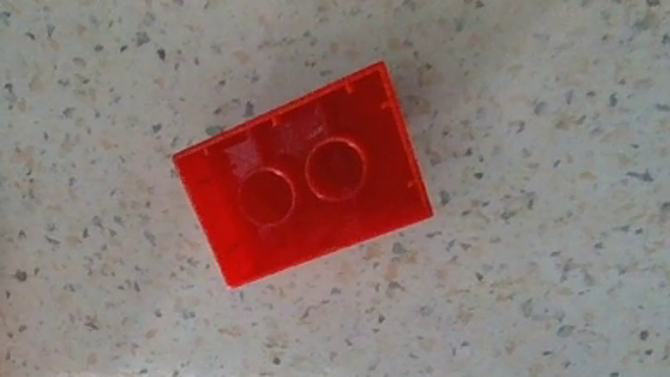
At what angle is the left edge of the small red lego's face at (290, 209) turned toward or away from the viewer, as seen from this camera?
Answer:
10 degrees away.
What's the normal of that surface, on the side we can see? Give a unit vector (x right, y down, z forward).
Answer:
(-0.10, 0.08, -0.99)
